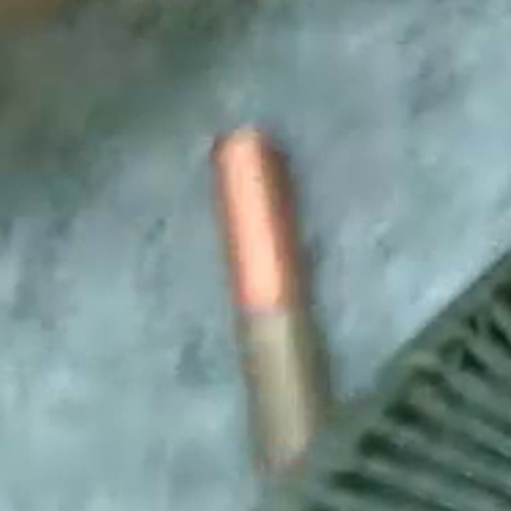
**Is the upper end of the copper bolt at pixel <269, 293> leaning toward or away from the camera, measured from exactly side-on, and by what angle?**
17° away from the camera

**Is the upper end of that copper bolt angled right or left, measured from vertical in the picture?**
left

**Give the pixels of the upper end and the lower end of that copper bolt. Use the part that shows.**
<240, 128> and <301, 464>

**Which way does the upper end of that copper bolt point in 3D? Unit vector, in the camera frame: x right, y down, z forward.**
x=-0.20, y=-0.93, z=0.32

